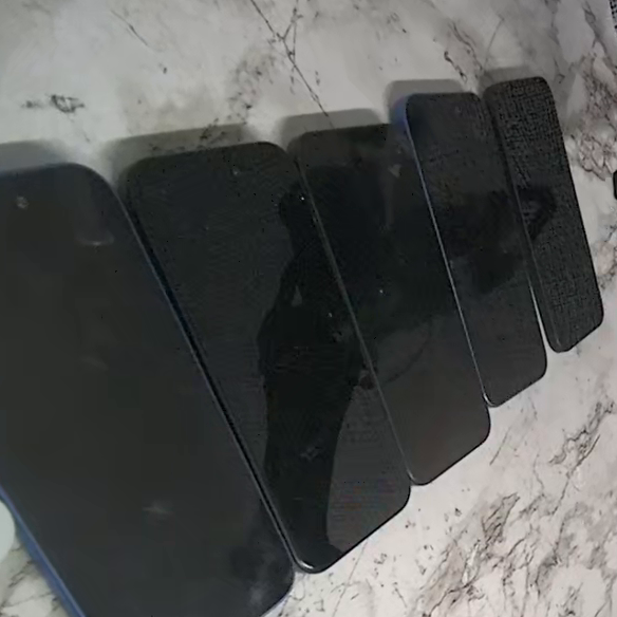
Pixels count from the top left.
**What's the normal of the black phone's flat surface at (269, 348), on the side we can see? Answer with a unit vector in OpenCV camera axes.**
x=0.64, y=-0.20, z=-0.75

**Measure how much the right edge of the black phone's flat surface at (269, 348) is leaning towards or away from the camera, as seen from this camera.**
Away by 37 degrees

